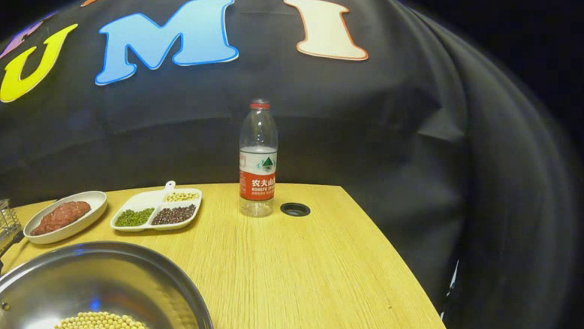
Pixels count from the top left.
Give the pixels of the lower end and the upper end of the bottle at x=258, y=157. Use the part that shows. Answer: x=255, y=216 and x=259, y=99
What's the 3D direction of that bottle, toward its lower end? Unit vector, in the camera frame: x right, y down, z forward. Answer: [-0.08, 1.00, 0.06]
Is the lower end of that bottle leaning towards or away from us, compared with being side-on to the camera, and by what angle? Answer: 2° away
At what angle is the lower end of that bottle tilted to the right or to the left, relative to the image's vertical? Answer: 2° left
